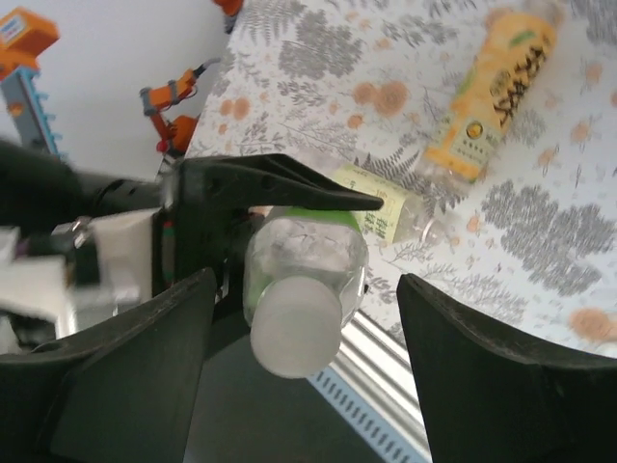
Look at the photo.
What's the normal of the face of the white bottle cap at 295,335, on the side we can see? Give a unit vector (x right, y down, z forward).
(0.04, 0.16, -0.99)
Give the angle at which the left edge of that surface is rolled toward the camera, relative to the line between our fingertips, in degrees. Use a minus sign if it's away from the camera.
3
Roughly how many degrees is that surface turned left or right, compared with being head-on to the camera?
1 degree right
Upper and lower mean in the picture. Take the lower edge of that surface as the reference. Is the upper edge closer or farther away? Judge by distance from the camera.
closer
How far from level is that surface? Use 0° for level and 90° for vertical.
41 degrees
